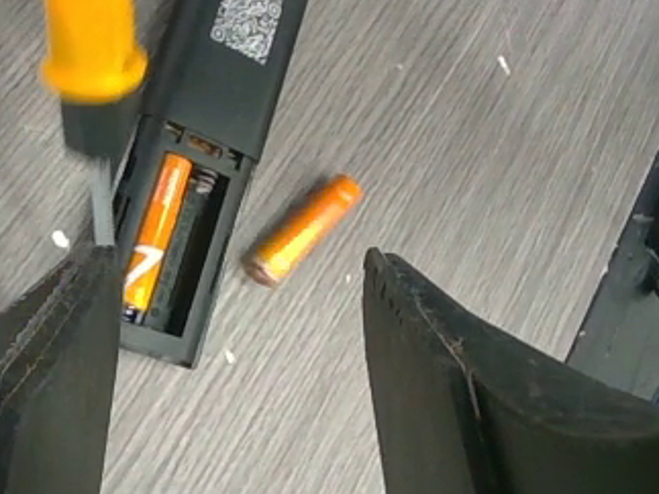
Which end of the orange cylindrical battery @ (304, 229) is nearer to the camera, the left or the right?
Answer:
The left end.
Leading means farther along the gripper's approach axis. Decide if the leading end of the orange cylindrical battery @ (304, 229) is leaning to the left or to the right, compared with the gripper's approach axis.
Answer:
To the right.
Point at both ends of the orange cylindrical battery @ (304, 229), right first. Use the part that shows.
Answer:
(354, 181) and (253, 278)
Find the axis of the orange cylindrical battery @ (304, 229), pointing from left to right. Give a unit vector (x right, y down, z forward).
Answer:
[0.64, -0.64, 0.43]
